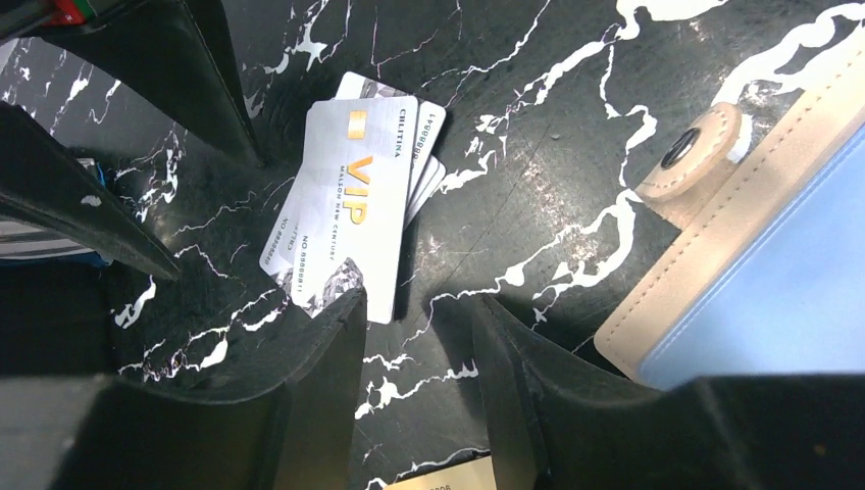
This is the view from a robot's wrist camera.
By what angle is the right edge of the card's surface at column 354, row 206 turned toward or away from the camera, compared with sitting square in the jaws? Toward the camera by 31°
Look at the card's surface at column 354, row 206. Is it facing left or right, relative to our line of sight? Left
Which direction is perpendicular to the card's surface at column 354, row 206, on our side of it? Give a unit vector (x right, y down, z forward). [-0.50, -0.04, -0.87]
